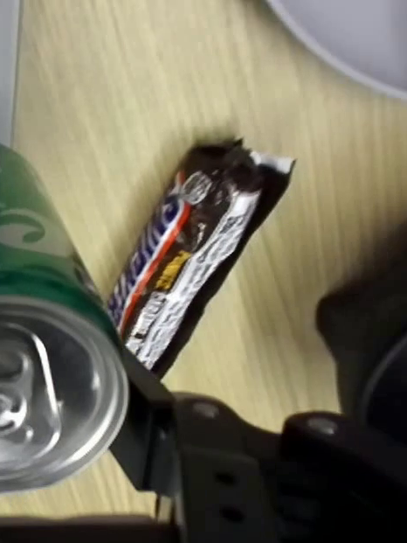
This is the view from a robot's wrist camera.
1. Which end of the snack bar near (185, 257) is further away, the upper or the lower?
lower
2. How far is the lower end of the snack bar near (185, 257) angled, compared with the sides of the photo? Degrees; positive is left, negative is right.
29
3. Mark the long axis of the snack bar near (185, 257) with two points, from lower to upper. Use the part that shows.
(128, 362) and (249, 142)
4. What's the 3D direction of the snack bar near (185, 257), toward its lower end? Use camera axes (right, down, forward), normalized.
x=-0.42, y=0.84, z=0.33
